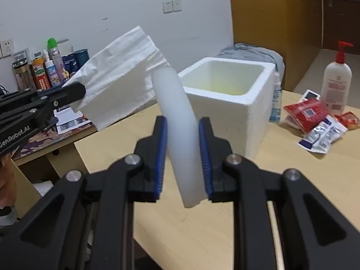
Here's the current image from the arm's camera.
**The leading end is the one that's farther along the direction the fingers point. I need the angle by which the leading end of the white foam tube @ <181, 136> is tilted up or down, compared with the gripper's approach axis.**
up by 34 deg

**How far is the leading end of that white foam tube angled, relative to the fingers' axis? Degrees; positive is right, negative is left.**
-13

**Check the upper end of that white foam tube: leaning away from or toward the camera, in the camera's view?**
away

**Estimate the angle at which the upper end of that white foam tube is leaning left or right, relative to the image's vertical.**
left by 12 deg

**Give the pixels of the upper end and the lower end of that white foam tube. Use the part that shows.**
<167, 66> and <197, 206>

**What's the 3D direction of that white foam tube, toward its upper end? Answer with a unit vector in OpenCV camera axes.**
[-0.19, -0.90, 0.39]

